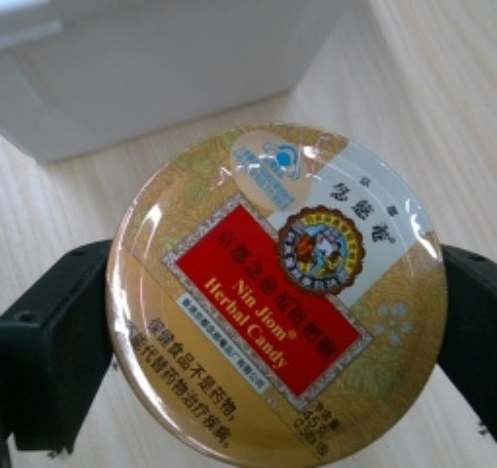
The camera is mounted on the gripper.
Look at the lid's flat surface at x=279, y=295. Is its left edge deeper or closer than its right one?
Closer.
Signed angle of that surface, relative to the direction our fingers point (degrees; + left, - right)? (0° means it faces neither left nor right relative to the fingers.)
-3
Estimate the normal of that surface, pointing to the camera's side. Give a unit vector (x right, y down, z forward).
x=0.11, y=-0.07, z=-0.99
